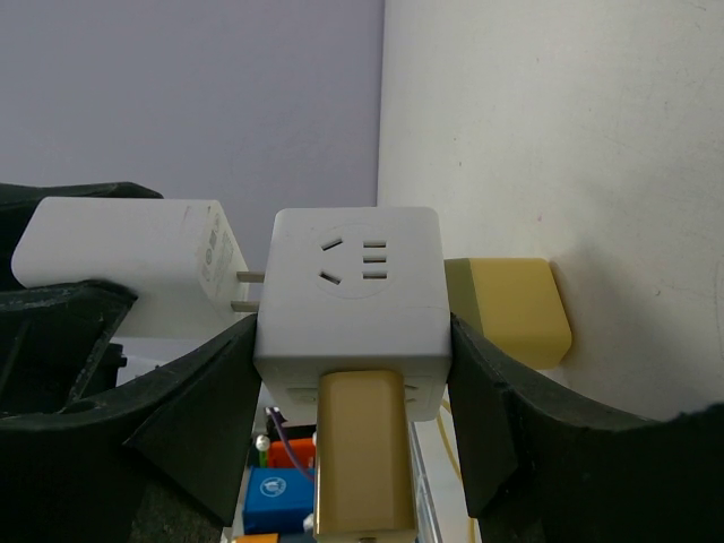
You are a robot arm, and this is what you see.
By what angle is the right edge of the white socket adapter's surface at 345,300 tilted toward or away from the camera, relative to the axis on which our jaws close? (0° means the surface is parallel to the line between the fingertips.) away from the camera by 2 deg
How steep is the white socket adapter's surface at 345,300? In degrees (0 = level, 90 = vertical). 87 deg
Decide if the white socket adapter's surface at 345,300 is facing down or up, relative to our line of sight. up
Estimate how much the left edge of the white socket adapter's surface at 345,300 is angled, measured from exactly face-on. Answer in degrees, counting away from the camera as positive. 2
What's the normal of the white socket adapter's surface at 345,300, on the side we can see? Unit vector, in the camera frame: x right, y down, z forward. (0.01, -0.58, -0.82)
